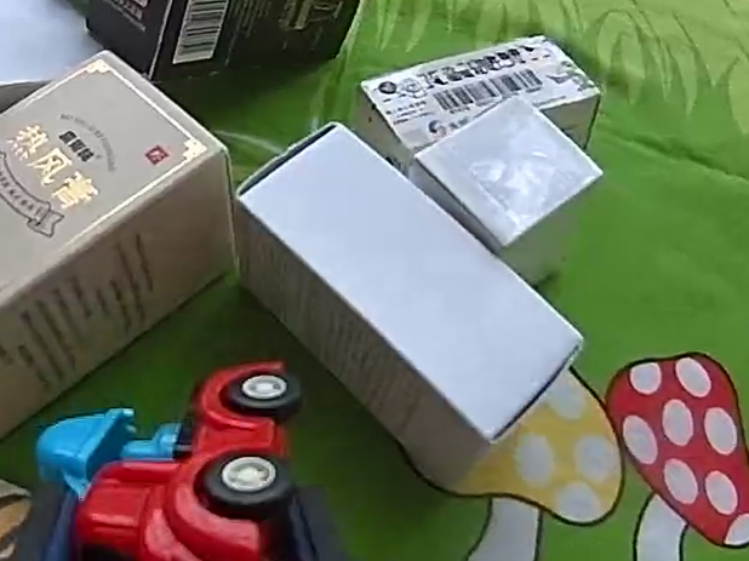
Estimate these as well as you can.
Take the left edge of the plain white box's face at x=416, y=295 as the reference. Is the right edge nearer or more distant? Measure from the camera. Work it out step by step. Normal (right, down, forward): [0.10, -0.49, -0.86]
Result: more distant
